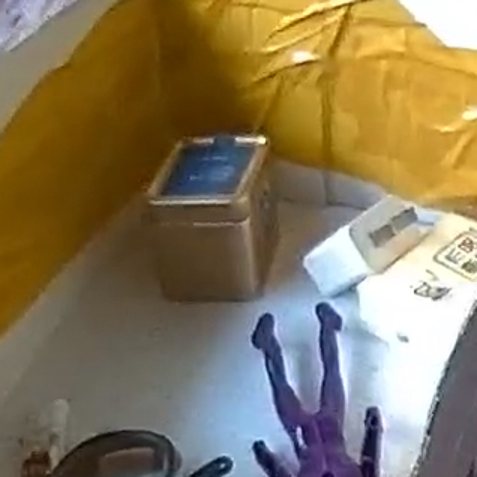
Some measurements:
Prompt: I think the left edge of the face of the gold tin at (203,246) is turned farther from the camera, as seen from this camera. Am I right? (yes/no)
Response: Yes

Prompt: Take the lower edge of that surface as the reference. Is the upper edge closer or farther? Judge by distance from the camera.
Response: Closer

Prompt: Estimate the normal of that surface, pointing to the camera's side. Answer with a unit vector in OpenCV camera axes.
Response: (-0.24, 0.57, -0.78)

